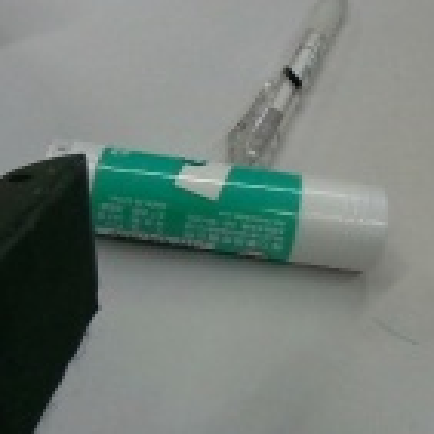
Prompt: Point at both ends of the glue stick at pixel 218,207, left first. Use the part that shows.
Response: 44,179 and 384,234

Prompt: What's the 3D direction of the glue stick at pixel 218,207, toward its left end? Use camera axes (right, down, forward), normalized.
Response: x=-0.99, y=-0.17, z=0.00

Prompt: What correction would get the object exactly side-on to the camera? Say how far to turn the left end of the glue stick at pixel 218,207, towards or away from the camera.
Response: 0 deg.

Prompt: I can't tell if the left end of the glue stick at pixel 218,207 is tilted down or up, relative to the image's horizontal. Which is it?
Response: Up.

